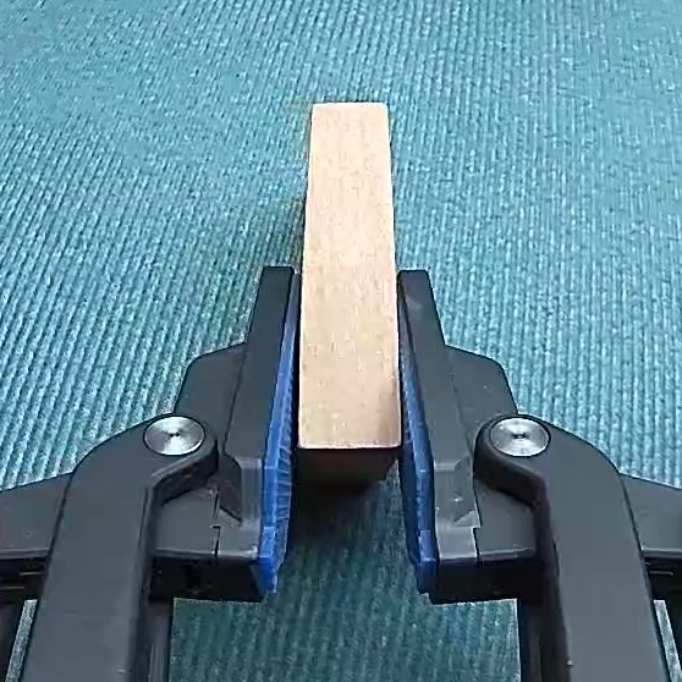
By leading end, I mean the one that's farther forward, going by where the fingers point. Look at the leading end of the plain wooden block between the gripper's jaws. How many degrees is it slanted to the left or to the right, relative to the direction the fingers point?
right by 1°
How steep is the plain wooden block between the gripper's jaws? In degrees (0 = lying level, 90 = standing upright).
1°
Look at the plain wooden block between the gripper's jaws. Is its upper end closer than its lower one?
nope
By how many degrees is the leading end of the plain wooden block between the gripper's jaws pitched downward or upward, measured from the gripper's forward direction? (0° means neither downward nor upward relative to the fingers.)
up by 35°
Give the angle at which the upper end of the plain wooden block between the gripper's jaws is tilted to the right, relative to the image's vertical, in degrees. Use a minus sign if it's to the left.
0
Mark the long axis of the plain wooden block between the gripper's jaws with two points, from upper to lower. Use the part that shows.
column 350, row 104 and column 347, row 483
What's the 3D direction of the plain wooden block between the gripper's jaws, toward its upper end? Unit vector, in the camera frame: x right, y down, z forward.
[0.01, -0.93, 0.36]
